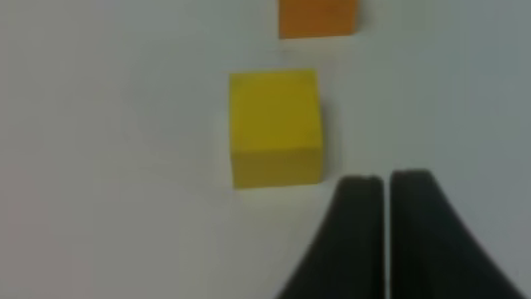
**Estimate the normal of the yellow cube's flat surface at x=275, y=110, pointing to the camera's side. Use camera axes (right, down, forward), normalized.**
(0.04, -0.44, -0.90)

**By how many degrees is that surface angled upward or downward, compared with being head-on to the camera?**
29° up

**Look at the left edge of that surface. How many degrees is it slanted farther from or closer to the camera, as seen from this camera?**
3° closer

